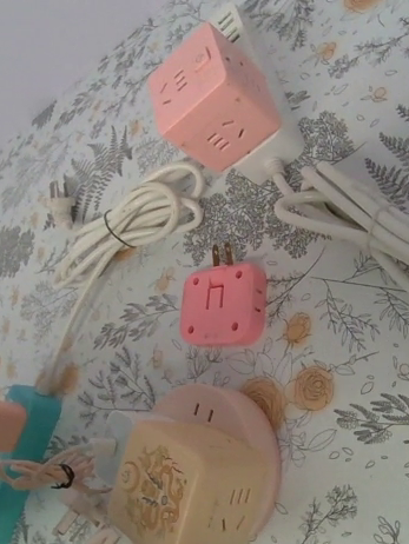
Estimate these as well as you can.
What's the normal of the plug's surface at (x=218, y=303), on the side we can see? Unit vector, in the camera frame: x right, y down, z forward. [-0.66, -0.28, -0.70]
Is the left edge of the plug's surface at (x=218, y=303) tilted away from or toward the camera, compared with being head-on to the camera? Away.
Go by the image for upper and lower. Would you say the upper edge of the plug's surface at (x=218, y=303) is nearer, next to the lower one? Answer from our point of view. No.
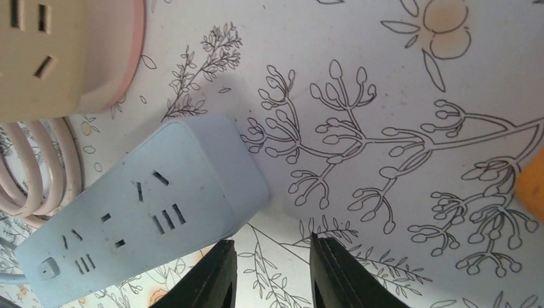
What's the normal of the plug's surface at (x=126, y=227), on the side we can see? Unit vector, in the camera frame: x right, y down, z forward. [-0.41, 0.23, -0.88]
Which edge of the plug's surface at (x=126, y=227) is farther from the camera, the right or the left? The left edge.
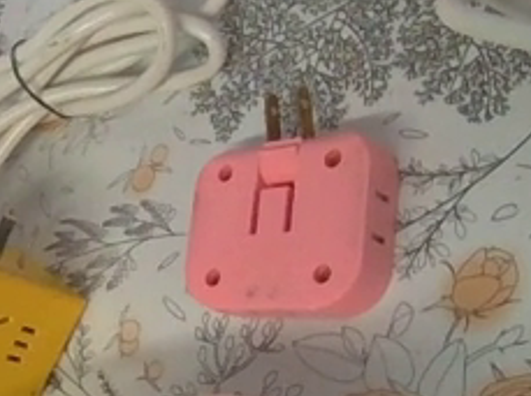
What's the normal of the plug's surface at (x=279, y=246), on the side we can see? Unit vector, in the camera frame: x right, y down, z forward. [-0.58, -0.28, -0.76]
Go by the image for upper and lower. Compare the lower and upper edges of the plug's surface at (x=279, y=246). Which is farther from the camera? The upper edge.
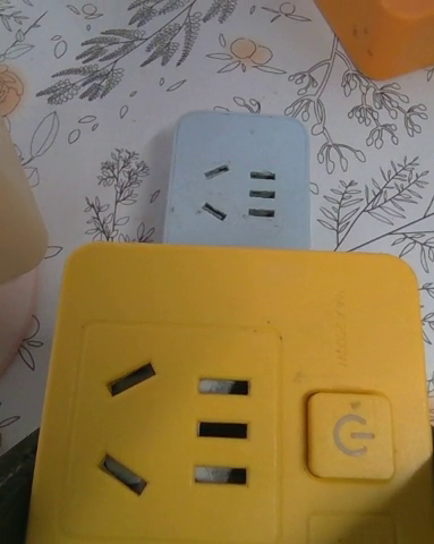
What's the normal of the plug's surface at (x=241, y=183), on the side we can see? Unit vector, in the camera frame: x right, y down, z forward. [0.04, -0.34, -0.94]
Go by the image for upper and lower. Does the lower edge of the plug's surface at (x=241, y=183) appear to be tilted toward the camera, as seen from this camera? Yes.
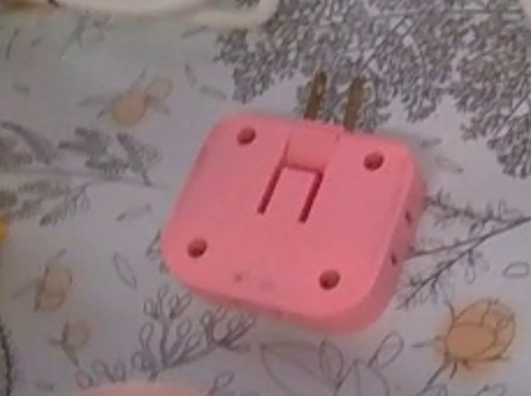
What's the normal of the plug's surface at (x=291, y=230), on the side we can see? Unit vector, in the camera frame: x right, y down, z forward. [-0.33, -0.45, -0.83]
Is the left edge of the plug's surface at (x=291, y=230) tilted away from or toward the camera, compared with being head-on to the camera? Away.
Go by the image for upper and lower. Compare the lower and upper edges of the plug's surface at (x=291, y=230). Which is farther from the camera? The upper edge.
